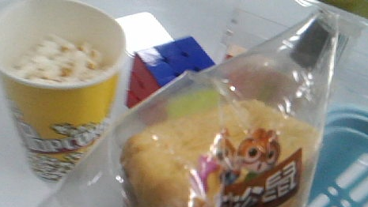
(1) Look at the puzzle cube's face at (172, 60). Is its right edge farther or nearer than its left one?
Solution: Farther.
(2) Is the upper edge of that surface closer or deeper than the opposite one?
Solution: Deeper.
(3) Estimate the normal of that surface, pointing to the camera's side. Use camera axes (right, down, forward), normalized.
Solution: x=0.19, y=-0.69, z=-0.70
